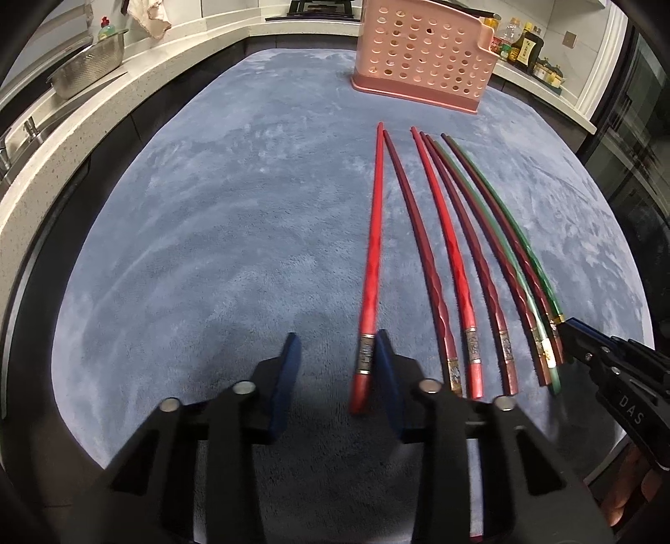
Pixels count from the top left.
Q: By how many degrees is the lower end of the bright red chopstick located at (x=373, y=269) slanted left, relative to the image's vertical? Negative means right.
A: 4
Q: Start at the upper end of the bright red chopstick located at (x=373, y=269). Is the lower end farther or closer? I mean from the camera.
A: Closer
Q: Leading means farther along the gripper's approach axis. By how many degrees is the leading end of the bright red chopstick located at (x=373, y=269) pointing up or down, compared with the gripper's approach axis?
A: 46 degrees up
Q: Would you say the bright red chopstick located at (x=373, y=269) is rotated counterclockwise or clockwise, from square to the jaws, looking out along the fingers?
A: Clockwise
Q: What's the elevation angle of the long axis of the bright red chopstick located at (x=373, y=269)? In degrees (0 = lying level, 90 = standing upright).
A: 0 degrees
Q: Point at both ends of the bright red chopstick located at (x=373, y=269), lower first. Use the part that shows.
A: (x=357, y=415) and (x=380, y=122)
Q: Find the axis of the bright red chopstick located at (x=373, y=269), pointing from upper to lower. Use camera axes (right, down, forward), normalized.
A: x=-0.14, y=0.87, z=-0.47
